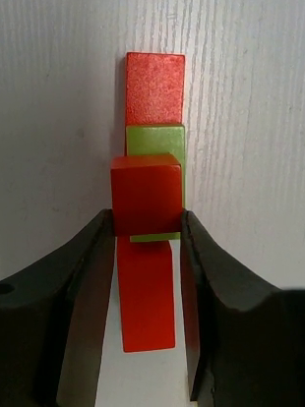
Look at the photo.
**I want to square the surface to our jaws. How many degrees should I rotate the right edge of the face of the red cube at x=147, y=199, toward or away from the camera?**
turn it 6 degrees toward the camera

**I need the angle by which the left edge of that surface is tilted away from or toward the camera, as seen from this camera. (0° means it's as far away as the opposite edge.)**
4 degrees toward

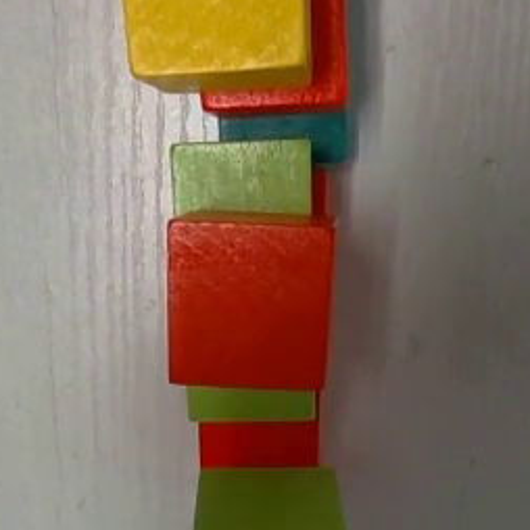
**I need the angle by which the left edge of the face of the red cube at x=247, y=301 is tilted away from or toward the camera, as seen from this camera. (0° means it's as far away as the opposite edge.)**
5 degrees away

